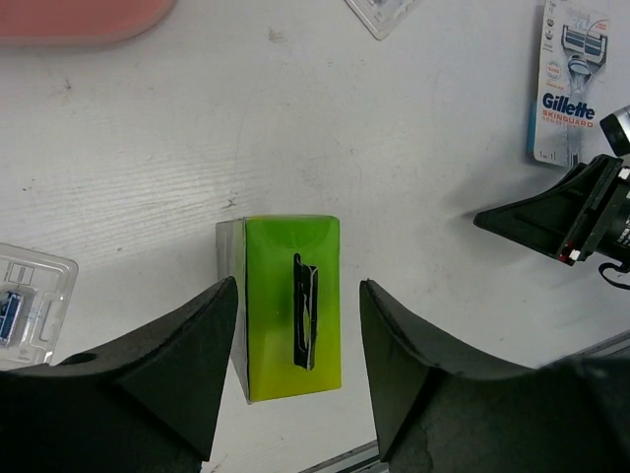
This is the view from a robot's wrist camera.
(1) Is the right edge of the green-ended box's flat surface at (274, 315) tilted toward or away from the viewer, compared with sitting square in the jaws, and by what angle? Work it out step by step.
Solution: Normal (right, down, forward): (0.23, 0.03, -0.97)
Line between the fingertips: (1.00, 0.01, -0.01)
Result: away by 14°
